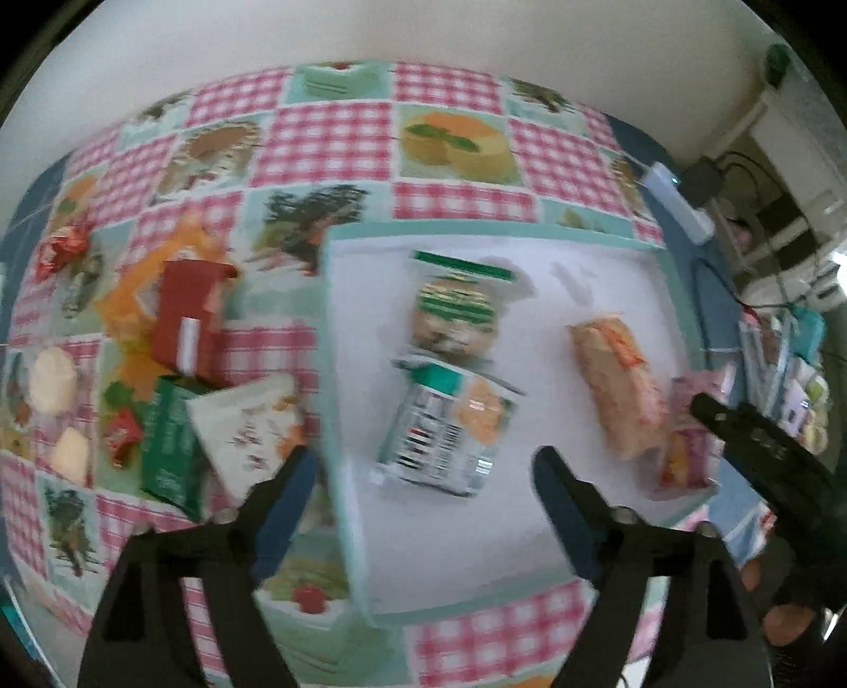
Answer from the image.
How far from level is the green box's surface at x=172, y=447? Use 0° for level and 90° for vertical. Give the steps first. Normal (right, down, forward): [0.13, -0.29, -0.95]
Up: [0.14, -0.30, -0.94]
Result: 1°.
